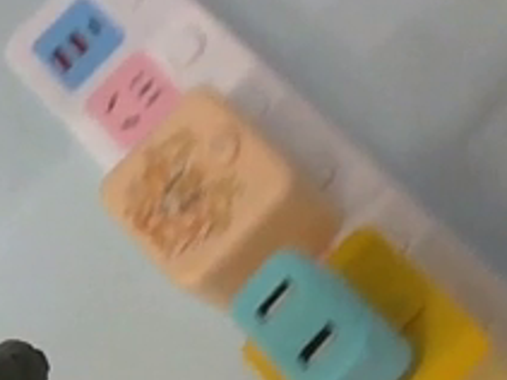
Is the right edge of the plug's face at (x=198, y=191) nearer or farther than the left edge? nearer
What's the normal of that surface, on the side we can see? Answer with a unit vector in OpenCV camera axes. [-0.37, -0.32, -0.87]
